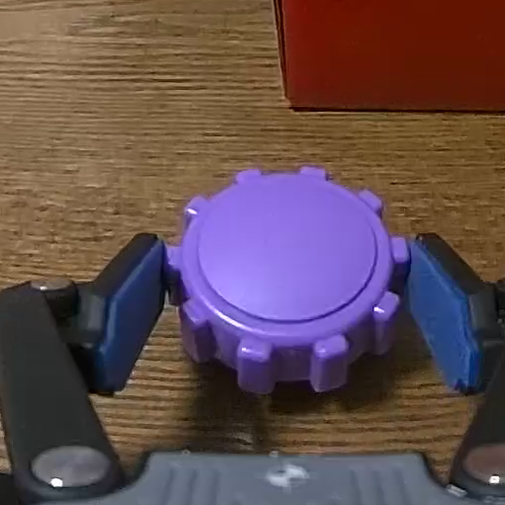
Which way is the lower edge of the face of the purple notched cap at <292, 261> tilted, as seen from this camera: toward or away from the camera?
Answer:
toward
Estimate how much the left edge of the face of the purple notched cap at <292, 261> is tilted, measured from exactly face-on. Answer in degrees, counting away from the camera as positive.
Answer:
0
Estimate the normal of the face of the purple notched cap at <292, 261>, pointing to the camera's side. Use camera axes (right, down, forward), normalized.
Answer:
(-0.05, -0.55, -0.84)
